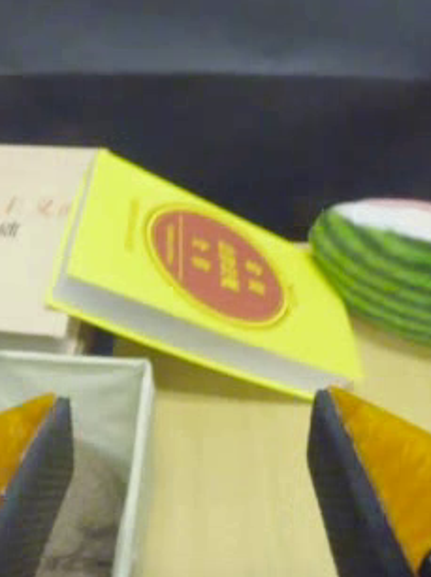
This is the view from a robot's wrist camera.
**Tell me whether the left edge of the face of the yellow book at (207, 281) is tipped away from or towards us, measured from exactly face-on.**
towards us

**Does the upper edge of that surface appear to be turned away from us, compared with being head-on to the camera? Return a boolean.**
true

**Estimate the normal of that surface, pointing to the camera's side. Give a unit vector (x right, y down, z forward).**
(0.58, -0.59, -0.57)

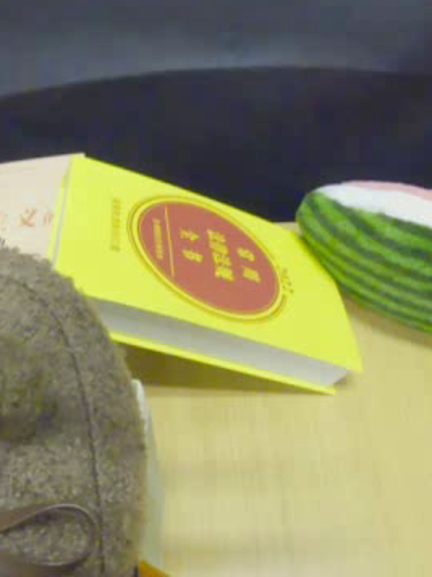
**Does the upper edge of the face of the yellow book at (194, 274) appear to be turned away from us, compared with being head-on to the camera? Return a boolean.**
true

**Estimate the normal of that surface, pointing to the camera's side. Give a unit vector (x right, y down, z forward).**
(0.53, -0.61, -0.59)

